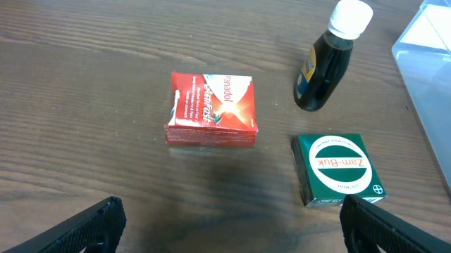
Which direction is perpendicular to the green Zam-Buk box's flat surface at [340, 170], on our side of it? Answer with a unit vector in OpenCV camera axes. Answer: x=0.05, y=-0.55, z=-0.84
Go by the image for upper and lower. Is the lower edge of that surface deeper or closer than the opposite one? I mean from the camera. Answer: Closer
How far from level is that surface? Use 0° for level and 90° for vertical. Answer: 2 degrees
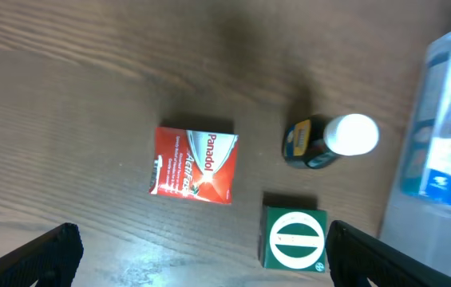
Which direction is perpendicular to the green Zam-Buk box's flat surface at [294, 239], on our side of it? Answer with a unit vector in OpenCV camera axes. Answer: x=0.12, y=-0.09, z=-0.99
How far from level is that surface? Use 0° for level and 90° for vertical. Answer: 1 degree
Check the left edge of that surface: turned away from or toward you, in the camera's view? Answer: Toward
